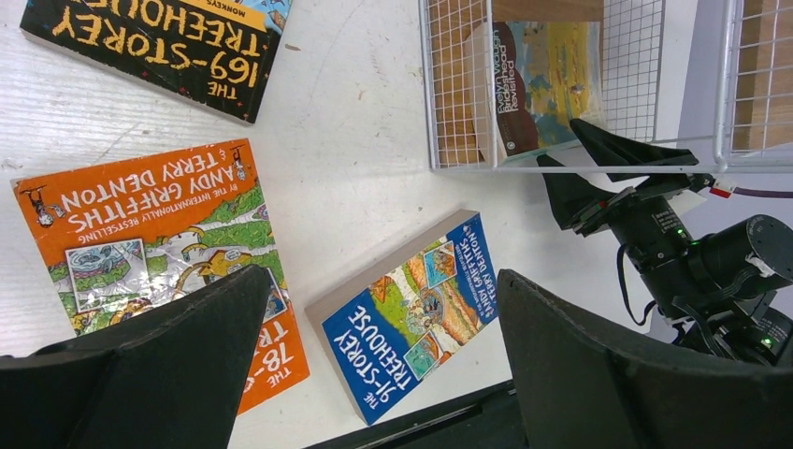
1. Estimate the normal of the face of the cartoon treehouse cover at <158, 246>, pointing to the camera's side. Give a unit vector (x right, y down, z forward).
[0.61, 0.12, -0.78]
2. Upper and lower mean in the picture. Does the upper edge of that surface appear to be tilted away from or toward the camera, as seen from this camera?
toward the camera
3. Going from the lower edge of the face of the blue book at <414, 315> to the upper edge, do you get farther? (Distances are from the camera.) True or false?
false
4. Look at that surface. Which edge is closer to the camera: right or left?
the left edge
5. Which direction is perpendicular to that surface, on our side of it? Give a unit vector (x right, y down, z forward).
[0.59, 0.15, -0.80]
